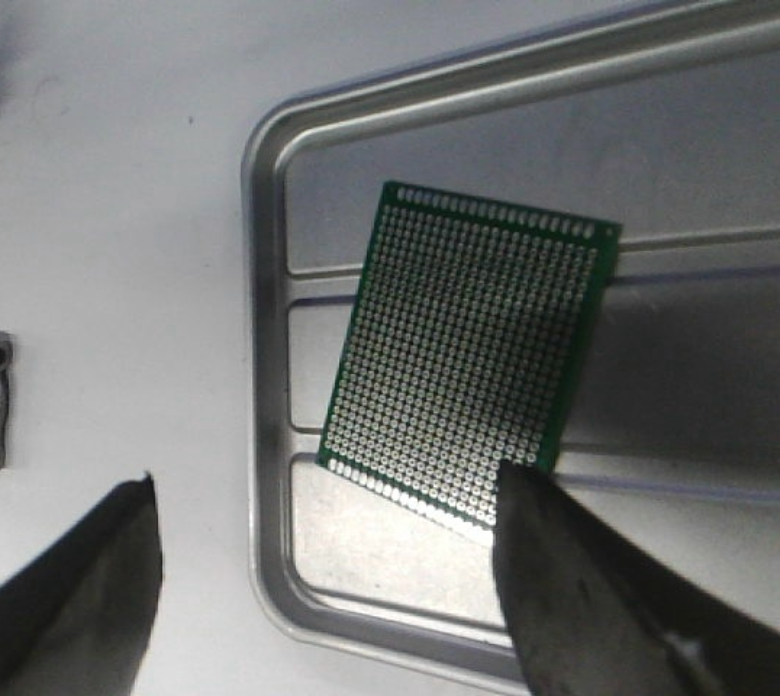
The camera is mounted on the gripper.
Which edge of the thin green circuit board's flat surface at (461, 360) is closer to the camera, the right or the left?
the right edge
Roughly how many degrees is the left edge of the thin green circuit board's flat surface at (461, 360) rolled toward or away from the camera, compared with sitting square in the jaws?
34 degrees away from the camera
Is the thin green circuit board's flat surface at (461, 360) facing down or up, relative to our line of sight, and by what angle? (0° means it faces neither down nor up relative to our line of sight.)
1 degree down
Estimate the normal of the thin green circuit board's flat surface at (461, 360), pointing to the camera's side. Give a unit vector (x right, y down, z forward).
[-0.48, 0.00, -0.88]
